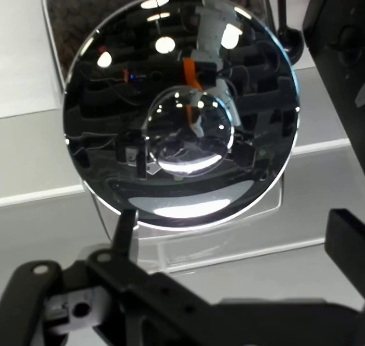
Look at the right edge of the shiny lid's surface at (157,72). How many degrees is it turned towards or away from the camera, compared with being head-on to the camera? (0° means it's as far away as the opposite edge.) away by 6°
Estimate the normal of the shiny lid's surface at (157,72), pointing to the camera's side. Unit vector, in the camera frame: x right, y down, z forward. (0.17, 0.32, -0.93)
